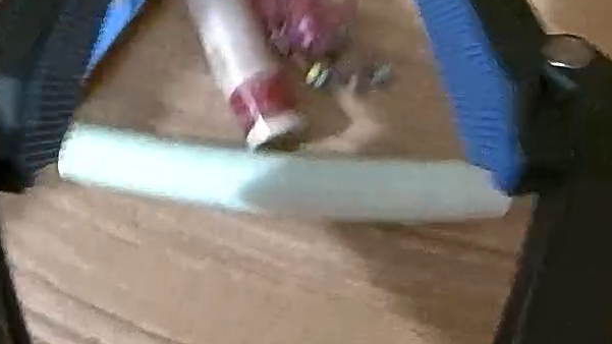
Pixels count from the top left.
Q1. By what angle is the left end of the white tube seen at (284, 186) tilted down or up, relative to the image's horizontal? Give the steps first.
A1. Ends: left (61, 147); right (510, 189)
Result: Up by 5 degrees

